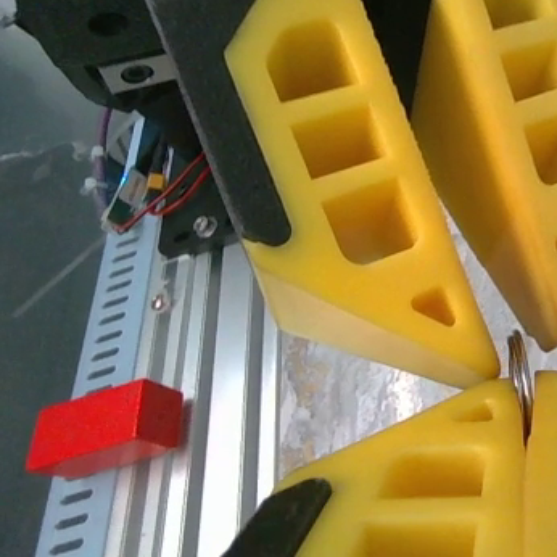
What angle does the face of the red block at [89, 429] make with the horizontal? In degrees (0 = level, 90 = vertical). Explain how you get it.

Normal (right, down, forward): x=-0.50, y=-0.34, z=-0.80
Up: x=-0.53, y=-0.41, z=-0.74
Result: 6 degrees.

